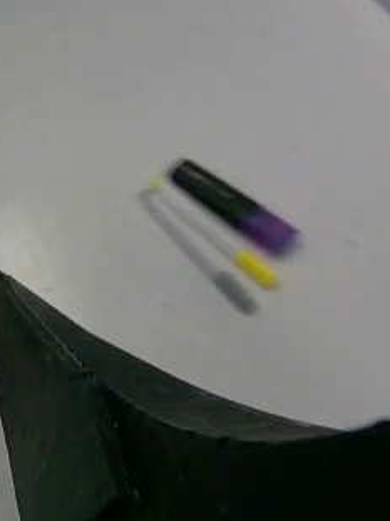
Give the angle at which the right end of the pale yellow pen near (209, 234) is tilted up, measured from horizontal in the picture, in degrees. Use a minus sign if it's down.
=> -37
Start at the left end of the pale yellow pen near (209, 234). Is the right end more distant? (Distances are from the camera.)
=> no
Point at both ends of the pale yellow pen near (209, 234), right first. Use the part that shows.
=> (277, 286) and (146, 186)
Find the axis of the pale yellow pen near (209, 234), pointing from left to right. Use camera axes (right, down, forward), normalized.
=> x=0.74, y=0.64, z=-0.21
